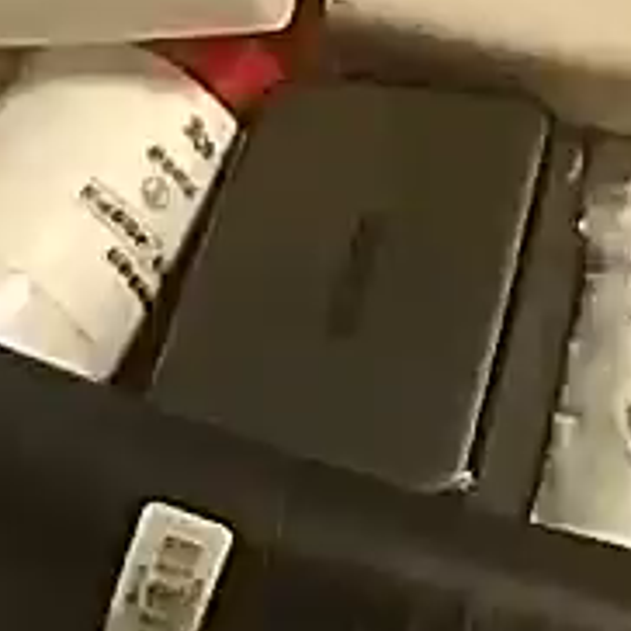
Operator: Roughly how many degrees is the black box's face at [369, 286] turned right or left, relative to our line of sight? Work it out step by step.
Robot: Normal (right, down, forward): x=-0.12, y=-0.46, z=-0.88
Result: left by 7°
